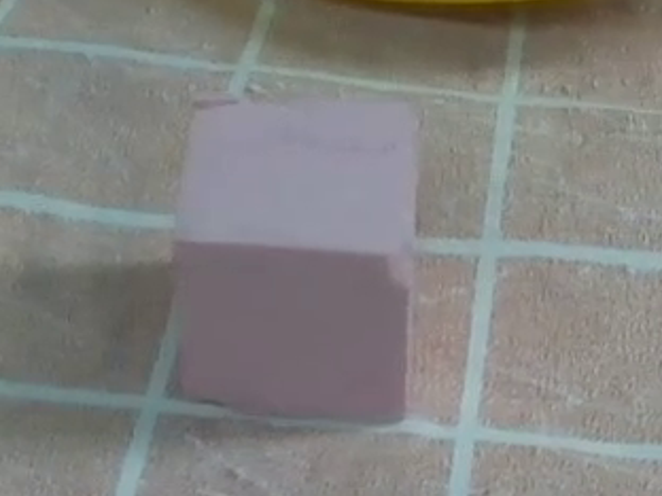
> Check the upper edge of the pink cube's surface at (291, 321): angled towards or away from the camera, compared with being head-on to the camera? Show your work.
Normal (right, down, forward): (-0.11, 0.66, -0.74)
Result: towards the camera
